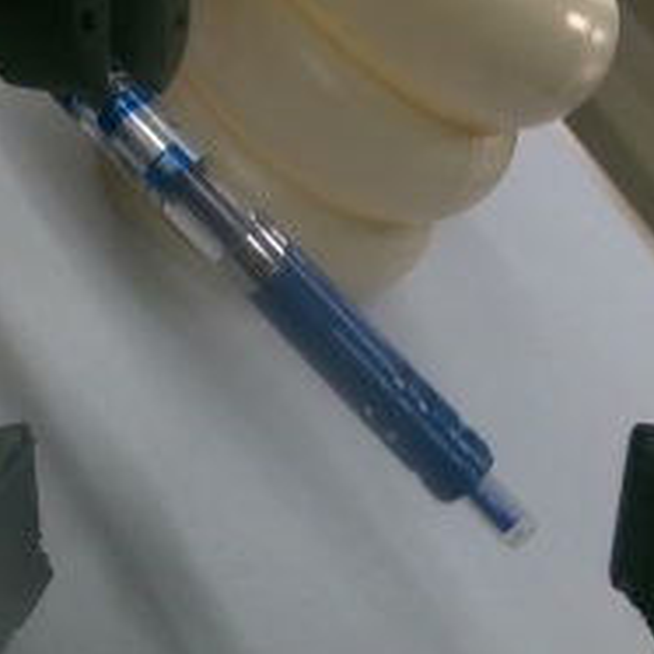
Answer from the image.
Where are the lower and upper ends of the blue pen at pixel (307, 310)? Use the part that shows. (527, 536) and (78, 77)
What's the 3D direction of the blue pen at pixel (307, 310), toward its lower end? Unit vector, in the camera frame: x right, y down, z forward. (0.70, 0.71, -0.08)
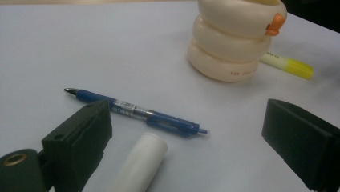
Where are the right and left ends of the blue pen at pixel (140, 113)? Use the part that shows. (208, 136) and (65, 87)
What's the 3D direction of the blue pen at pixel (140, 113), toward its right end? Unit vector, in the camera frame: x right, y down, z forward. (0.94, 0.31, -0.10)
